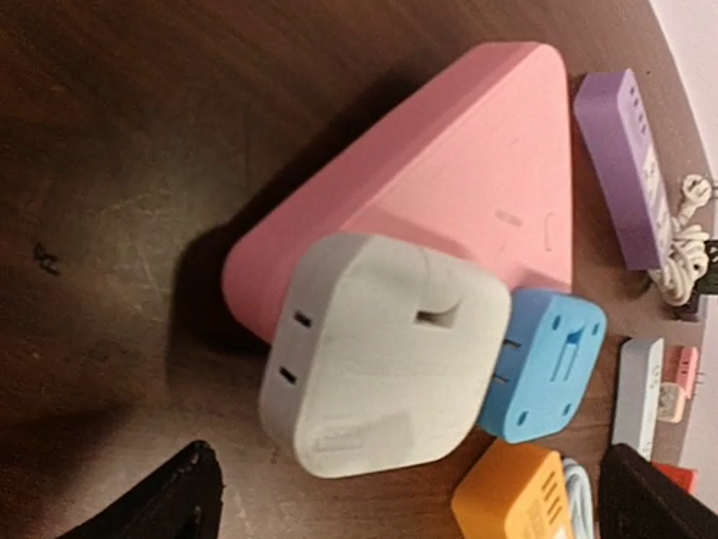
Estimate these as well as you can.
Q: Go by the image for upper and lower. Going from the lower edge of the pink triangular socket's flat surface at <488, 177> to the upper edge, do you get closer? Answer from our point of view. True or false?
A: True.
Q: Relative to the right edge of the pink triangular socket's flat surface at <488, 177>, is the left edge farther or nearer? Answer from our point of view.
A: Nearer.
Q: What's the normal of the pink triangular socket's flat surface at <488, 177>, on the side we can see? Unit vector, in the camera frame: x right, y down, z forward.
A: (0.61, 0.25, -0.76)
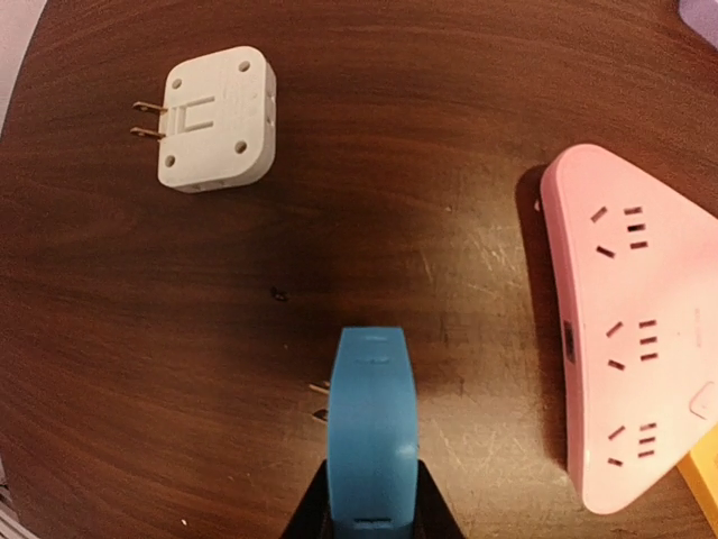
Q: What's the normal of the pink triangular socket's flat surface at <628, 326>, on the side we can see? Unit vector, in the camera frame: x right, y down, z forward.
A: (-0.29, 0.02, -0.96)
